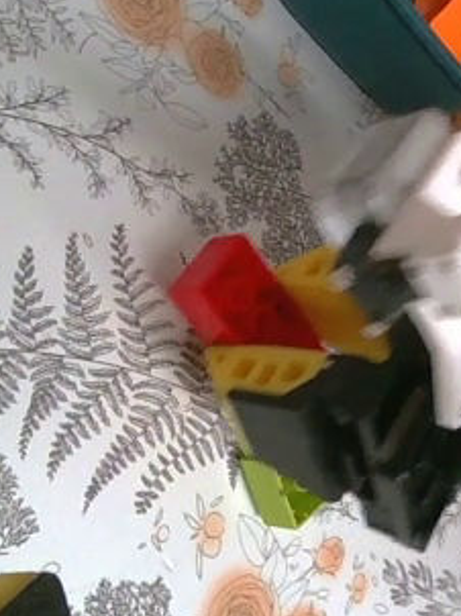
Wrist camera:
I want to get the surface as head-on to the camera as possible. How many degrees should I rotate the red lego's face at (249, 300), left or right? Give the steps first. Normal (right, down, forward): x=0.58, y=-0.05, z=-0.81
Result: Turn it left by 37°.
